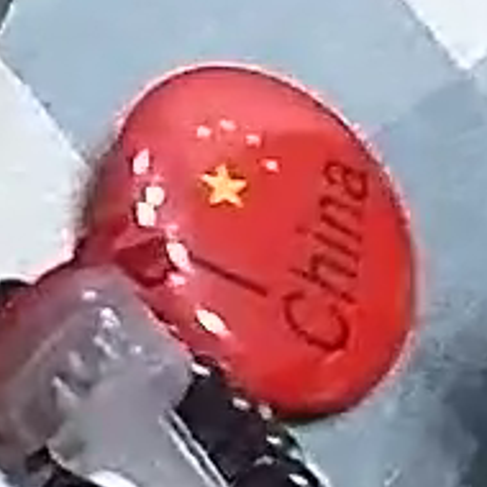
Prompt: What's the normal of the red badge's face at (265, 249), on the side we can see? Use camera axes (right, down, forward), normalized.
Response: x=0.56, y=-0.41, z=-0.72

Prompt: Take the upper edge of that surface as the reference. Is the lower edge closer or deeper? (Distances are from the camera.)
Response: closer

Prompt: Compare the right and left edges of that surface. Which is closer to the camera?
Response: left

